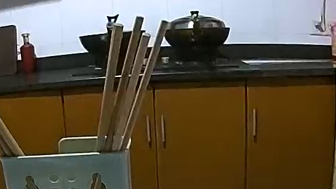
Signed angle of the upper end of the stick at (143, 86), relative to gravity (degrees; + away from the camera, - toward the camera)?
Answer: -3
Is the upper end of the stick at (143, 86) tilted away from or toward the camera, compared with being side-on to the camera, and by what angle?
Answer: Toward by 8 degrees.
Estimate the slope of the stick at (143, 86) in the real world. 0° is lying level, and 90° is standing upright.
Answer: 68 degrees.
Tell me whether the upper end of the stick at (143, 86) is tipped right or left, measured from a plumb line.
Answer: Right.
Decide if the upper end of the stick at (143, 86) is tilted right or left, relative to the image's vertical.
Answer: Right.
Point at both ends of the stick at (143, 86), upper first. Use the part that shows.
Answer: (165, 21) and (121, 151)
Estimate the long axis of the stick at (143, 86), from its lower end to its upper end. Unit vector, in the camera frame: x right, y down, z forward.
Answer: [0.33, -0.93, -0.13]
